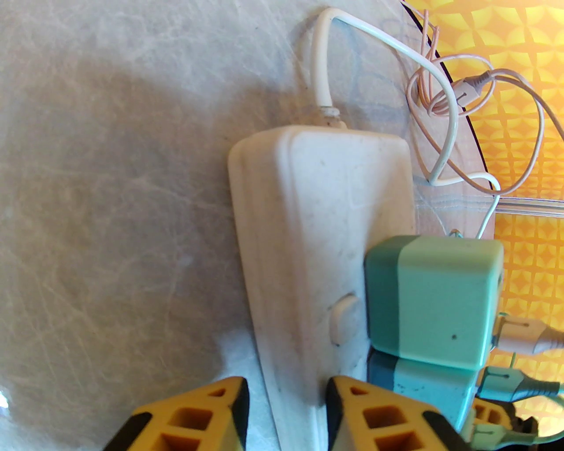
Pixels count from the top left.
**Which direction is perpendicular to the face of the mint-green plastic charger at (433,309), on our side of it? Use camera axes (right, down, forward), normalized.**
x=-0.66, y=0.26, z=-0.71

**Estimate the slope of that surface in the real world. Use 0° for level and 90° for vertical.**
85 deg.

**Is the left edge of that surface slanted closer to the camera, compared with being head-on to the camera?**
Nope.

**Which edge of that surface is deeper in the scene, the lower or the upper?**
Lower.

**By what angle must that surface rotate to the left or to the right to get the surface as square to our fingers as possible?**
Turn it right by 44 deg.

